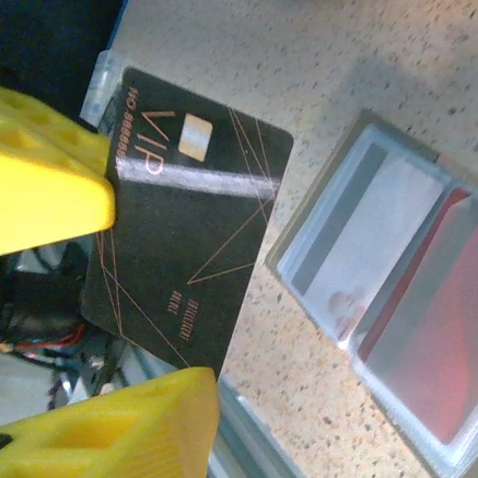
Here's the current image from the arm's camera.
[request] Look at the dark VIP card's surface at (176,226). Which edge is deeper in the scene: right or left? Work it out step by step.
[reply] Normal (right, down, forward): [-0.44, 0.27, -0.86]
Result: left
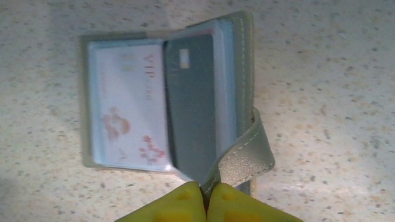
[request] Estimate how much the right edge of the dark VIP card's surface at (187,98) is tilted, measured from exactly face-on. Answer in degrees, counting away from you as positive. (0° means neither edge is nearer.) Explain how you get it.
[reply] Normal (right, down, forward): [-0.71, 0.16, -0.68]
Result: -48
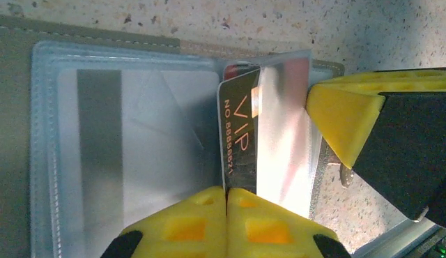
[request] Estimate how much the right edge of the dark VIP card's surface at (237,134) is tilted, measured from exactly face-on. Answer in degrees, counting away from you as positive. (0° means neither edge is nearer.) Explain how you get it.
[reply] Normal (right, down, forward): [0.58, 0.17, -0.80]
Result: 39
